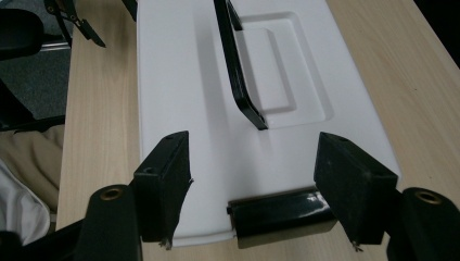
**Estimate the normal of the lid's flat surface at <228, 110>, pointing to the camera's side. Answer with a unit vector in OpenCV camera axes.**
(0.01, -0.40, -0.92)

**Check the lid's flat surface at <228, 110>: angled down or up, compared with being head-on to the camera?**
Up

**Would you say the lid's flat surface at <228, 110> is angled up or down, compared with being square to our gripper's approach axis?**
Up

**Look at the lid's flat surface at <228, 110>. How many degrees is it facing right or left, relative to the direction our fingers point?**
0 deg

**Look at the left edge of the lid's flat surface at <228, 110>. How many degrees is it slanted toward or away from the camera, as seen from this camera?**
0 deg

